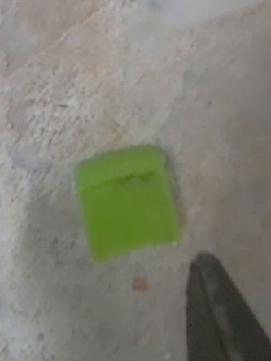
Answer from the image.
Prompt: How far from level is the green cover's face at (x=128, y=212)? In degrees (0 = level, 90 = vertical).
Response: 10°

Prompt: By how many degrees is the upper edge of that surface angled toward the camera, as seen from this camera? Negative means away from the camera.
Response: 24

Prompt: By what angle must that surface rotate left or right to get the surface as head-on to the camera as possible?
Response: Turn it 5° left

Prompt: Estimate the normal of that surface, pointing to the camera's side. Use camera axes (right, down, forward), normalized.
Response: x=0.09, y=0.36, z=-0.93

